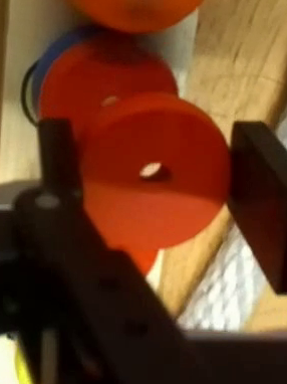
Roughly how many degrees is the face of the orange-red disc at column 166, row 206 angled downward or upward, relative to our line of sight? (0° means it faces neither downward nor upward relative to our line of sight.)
26° downward
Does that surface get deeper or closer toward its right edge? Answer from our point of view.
Deeper
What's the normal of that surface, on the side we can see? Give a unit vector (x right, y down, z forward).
[0.25, 0.40, -0.88]
